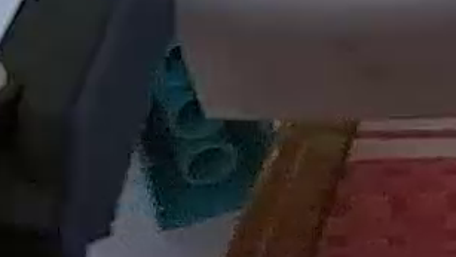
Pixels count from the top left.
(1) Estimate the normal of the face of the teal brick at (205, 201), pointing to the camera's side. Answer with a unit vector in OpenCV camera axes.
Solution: (0.33, 0.56, -0.76)
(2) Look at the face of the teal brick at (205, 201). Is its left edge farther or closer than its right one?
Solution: closer
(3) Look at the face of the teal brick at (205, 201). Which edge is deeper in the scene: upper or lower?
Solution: lower
